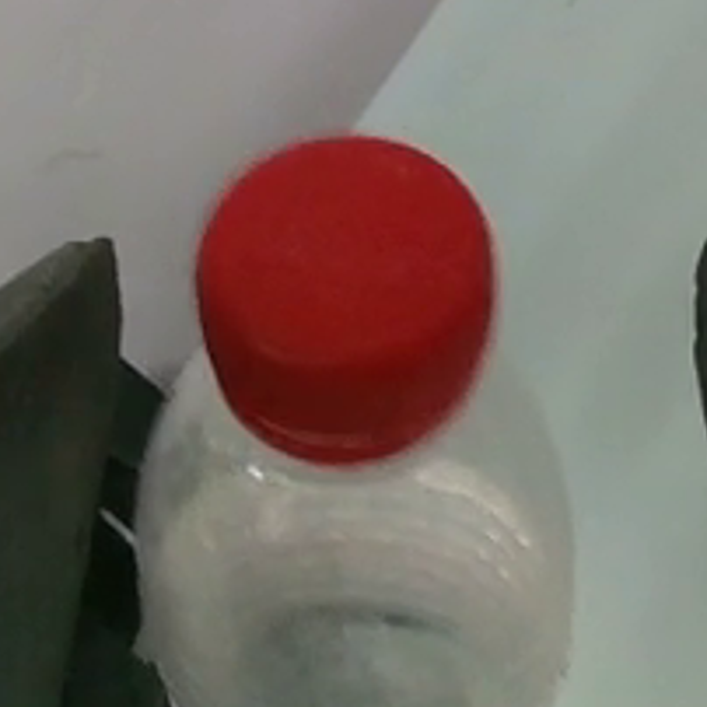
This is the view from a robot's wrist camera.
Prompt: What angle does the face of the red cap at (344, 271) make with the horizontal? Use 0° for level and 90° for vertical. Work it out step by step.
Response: Normal (right, down, forward): [-0.08, -0.33, -0.94]
Up: [-0.69, -0.36, -0.63]
Result: 40 degrees

